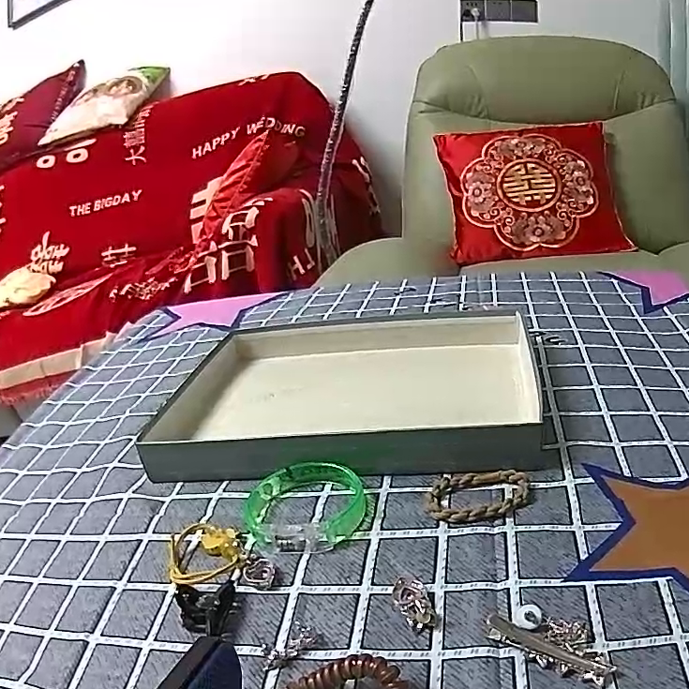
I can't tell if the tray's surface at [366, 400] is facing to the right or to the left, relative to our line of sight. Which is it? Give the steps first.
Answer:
Normal (right, down, forward): x=-0.15, y=-0.92, z=-0.37
Result: to the left
